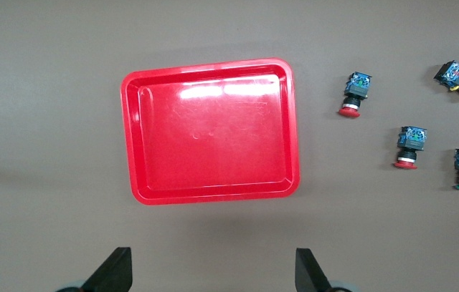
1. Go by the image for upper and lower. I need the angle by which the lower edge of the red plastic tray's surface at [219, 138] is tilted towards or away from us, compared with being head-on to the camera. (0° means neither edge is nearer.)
4 deg away from us
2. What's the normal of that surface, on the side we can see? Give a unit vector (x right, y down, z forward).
x=-0.08, y=0.09, z=-0.99
